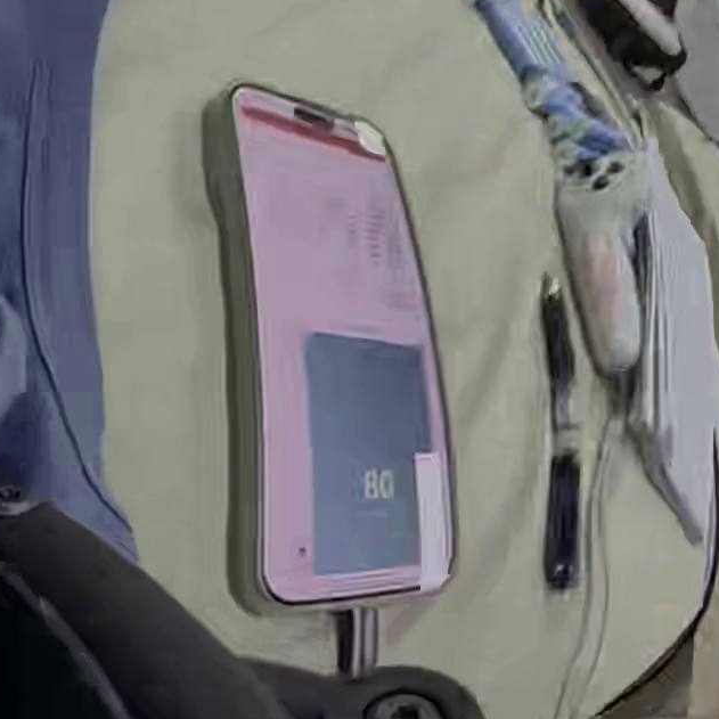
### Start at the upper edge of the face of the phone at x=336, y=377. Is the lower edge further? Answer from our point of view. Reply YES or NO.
NO

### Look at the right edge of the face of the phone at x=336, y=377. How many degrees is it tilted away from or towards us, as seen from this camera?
43° away

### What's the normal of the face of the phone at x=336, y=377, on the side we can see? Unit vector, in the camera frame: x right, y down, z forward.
[0.67, -0.33, -0.66]

